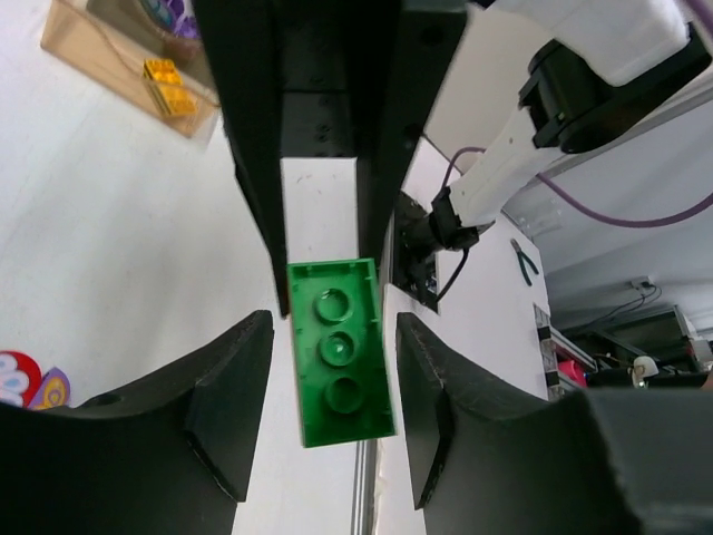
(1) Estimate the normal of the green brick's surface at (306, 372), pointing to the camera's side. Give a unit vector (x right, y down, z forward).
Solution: [0.12, -0.38, -0.92]
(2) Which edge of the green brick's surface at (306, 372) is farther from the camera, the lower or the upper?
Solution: the upper edge
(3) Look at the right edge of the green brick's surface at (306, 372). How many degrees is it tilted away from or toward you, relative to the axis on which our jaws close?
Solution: away from me by 7°
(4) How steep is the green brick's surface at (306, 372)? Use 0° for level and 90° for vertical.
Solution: 37°
